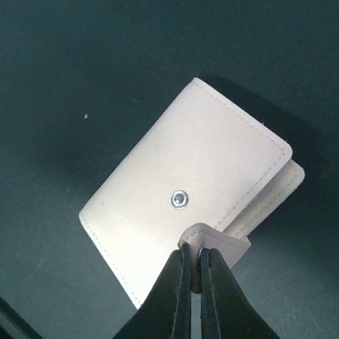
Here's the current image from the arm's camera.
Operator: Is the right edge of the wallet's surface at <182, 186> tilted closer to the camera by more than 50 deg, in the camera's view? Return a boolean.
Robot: False
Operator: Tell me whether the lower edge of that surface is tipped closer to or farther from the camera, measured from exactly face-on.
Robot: Closer
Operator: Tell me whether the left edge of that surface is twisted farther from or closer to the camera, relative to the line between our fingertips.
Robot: Farther
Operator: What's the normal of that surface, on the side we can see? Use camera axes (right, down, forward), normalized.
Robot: x=-0.46, y=-0.19, z=-0.87
